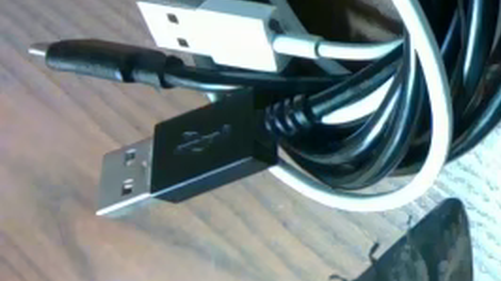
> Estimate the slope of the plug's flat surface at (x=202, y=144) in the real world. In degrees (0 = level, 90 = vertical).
43 degrees
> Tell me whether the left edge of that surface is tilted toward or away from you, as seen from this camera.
Away
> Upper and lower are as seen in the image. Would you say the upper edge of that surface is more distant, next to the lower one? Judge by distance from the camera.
Yep
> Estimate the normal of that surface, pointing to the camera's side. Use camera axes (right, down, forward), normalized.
[-0.58, -0.31, -0.76]
